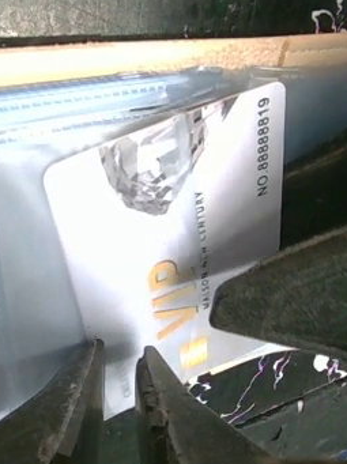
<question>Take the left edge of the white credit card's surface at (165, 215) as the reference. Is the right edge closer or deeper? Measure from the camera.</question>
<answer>Deeper</answer>
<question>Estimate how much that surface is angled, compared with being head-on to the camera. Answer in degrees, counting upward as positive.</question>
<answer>-31</answer>
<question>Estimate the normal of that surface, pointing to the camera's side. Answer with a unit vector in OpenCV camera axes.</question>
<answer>[0.42, 0.49, -0.76]</answer>
